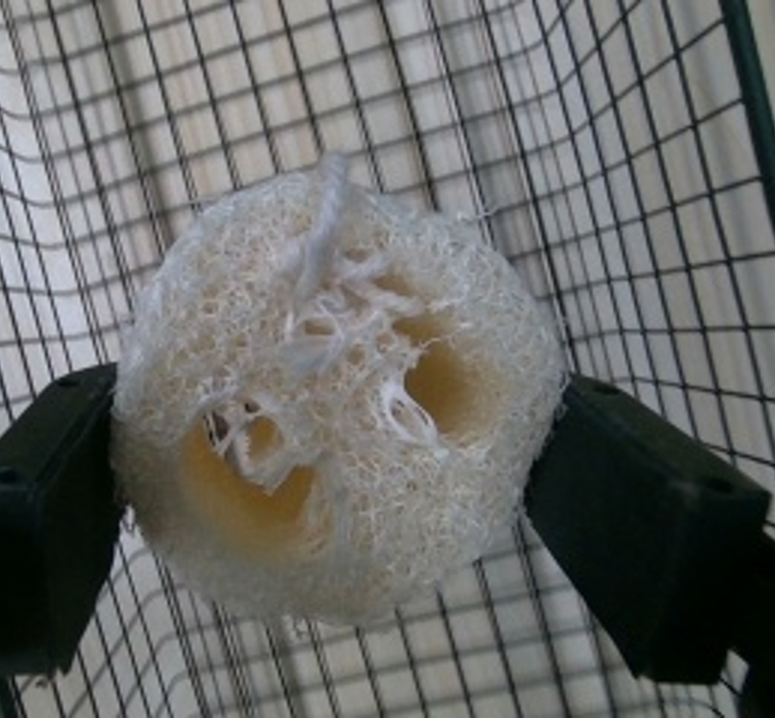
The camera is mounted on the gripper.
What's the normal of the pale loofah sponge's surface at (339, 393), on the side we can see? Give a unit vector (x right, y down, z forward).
x=0.30, y=0.14, z=-0.94
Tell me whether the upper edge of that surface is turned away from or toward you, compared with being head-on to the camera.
Toward
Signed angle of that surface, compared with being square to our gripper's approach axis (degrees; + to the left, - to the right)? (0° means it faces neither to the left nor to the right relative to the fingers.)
-6
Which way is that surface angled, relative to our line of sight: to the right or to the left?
Right
